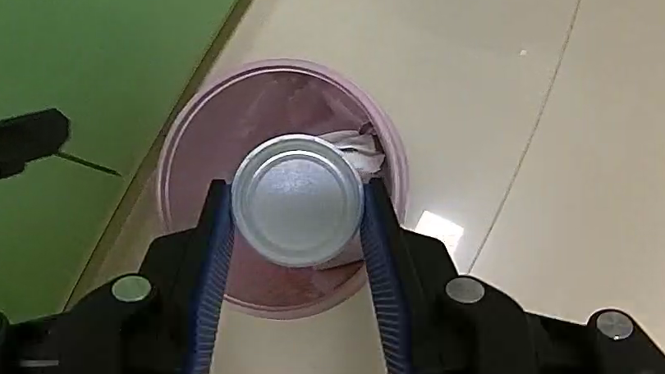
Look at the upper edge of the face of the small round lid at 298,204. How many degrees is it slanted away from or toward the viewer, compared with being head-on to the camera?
toward by 6°

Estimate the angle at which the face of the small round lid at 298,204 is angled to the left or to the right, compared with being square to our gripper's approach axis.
left by 11°

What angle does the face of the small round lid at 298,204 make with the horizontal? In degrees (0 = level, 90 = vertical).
11°

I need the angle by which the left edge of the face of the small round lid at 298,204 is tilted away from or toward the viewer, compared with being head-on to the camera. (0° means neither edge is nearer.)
away by 9°

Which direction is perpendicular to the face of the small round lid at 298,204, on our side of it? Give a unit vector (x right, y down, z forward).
x=-0.09, y=0.07, z=-0.99

